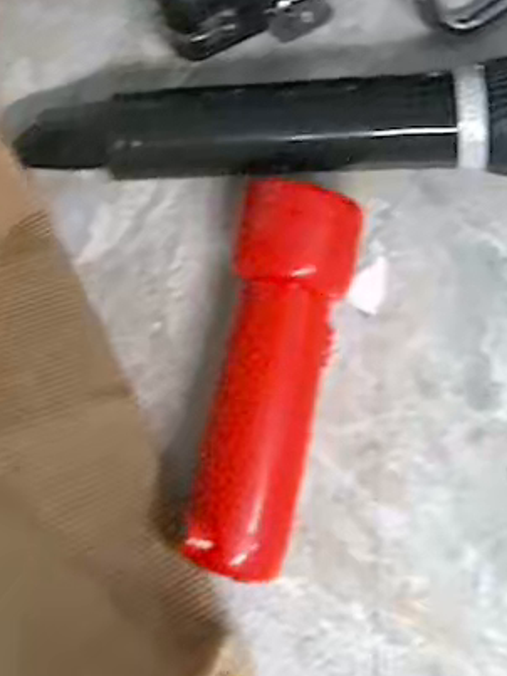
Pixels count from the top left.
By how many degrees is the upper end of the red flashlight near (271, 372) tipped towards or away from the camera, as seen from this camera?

away from the camera by 1°

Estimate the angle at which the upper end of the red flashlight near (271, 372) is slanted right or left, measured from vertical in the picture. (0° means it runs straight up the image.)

right by 11°

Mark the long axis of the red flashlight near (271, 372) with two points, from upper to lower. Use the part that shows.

(307, 184) and (231, 579)

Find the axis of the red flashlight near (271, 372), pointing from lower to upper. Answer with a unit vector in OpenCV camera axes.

x=0.21, y=-0.98, z=0.04

